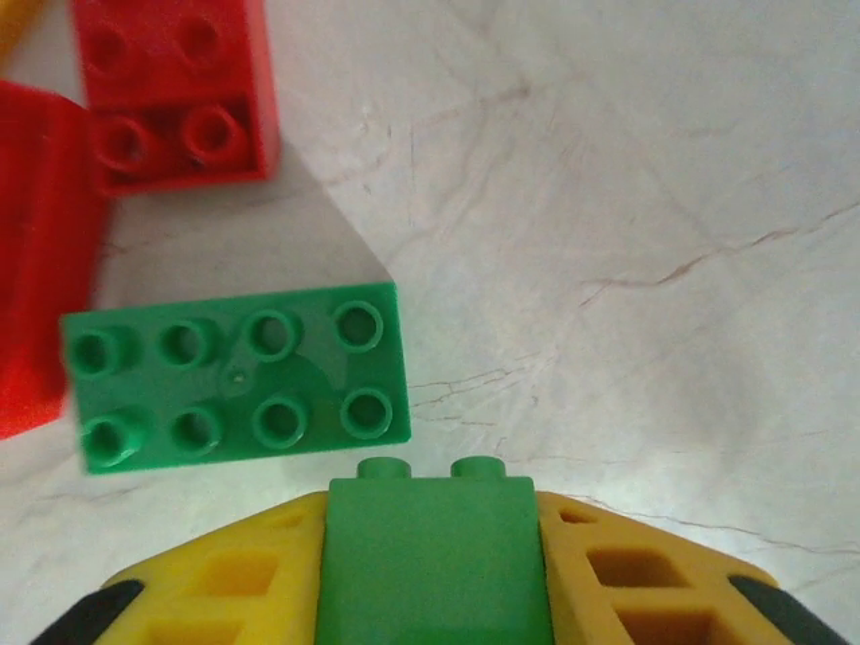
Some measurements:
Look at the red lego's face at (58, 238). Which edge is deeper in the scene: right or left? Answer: Right
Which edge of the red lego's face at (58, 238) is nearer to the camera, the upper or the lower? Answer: Upper
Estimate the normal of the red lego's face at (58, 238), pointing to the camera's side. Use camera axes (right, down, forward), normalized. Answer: x=0.97, y=0.24, z=0.03
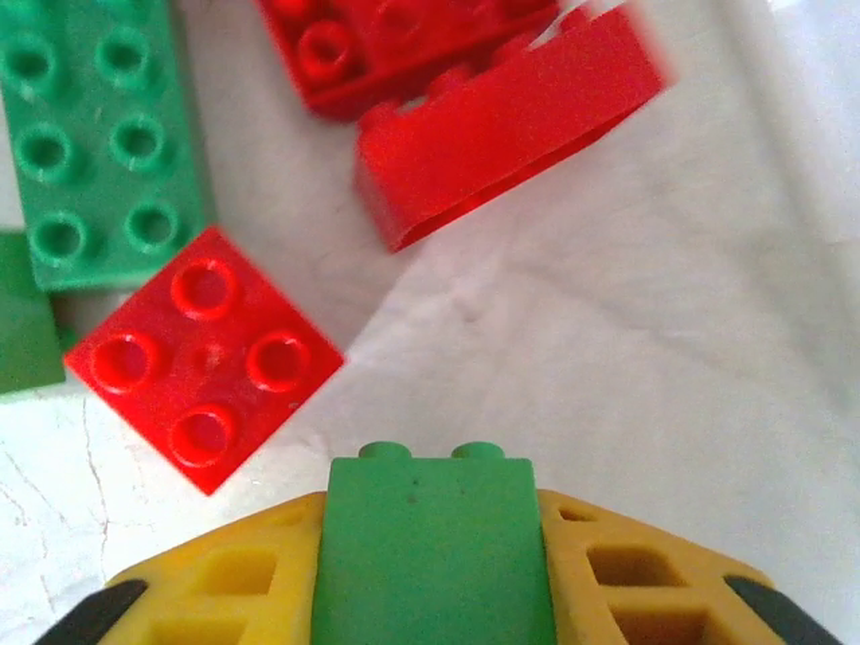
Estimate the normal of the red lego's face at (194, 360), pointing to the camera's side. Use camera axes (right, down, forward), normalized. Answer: x=0.16, y=-0.07, z=-0.98
